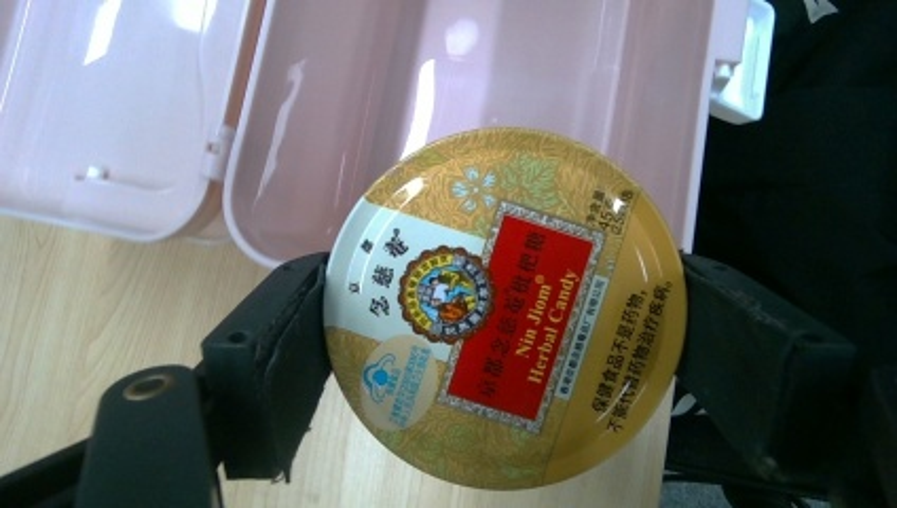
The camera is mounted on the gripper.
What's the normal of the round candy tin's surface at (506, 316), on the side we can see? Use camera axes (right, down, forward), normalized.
[-0.03, 0.08, -1.00]
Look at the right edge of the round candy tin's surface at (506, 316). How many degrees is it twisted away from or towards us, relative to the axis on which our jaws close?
2 degrees towards us
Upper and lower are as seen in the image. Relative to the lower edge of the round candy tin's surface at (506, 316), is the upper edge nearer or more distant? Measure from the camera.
nearer
